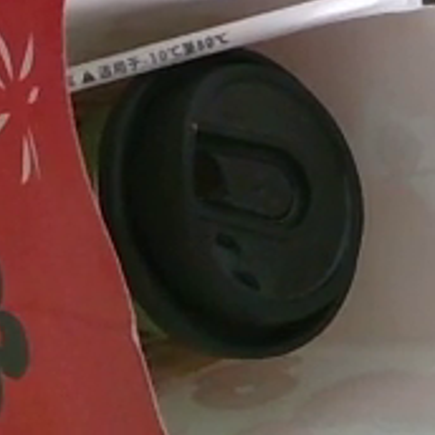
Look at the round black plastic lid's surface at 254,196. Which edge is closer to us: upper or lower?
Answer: lower
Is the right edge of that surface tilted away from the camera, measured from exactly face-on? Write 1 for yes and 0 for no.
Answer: 1
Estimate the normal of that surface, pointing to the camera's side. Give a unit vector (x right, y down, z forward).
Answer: x=0.58, y=-0.14, z=-0.80
